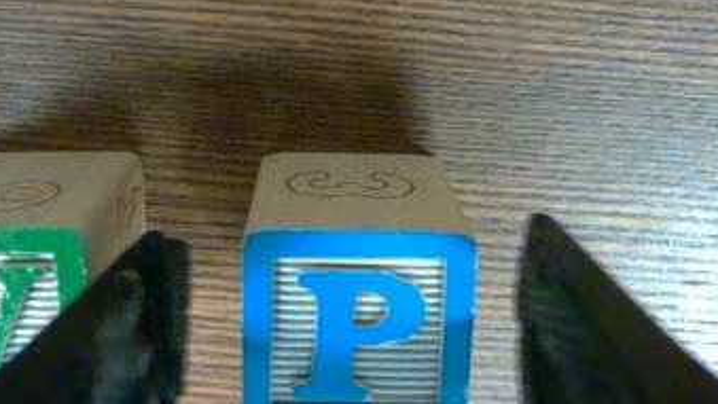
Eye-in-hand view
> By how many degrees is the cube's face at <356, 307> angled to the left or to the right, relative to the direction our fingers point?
0 degrees
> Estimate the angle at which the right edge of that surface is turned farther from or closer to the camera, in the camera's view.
farther by 3 degrees
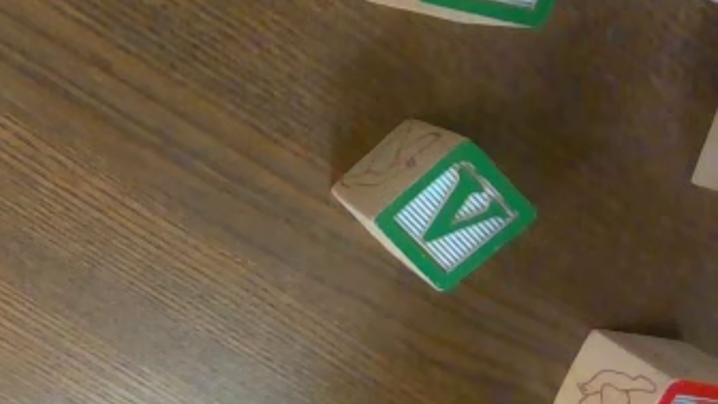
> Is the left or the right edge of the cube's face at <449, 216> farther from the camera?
right
